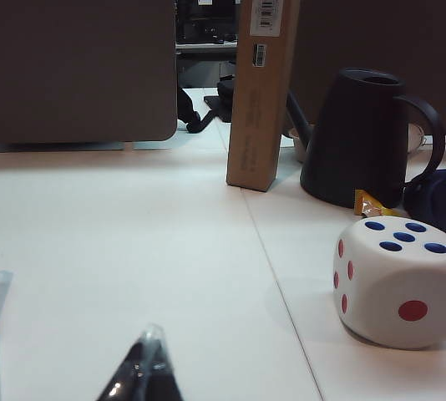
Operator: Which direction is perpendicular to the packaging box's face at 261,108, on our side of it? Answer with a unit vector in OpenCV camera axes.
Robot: (-0.34, 0.41, -0.84)
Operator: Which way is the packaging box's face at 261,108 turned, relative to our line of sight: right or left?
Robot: left
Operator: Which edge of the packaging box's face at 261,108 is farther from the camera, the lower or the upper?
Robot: lower
